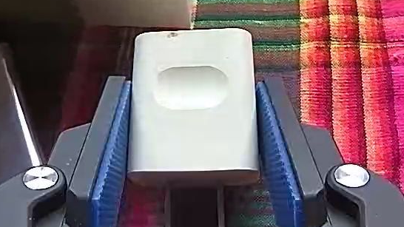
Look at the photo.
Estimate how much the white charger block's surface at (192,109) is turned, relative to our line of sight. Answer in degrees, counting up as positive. 19
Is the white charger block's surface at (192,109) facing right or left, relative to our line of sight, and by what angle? 3 degrees left
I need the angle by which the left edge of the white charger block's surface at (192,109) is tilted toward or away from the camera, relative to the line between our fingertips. 4 degrees away
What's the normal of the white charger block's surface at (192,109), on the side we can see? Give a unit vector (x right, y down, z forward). x=-0.04, y=-0.31, z=-0.95
